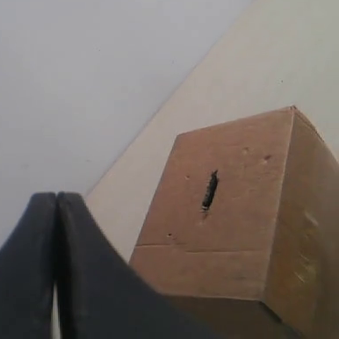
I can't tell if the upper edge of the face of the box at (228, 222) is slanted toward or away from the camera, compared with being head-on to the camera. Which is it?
Away.

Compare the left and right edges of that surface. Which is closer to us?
Right.

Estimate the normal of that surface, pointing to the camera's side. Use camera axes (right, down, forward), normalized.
x=-0.54, y=-0.65, z=-0.53

